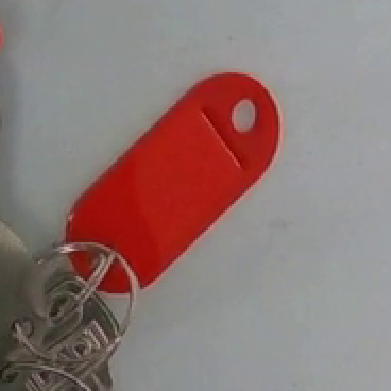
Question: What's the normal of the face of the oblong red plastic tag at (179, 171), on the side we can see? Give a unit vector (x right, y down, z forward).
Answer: [0.55, 0.03, -0.83]

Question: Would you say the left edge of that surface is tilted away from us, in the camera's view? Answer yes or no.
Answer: No

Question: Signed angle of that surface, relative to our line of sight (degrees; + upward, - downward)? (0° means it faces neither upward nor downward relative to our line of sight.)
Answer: 0

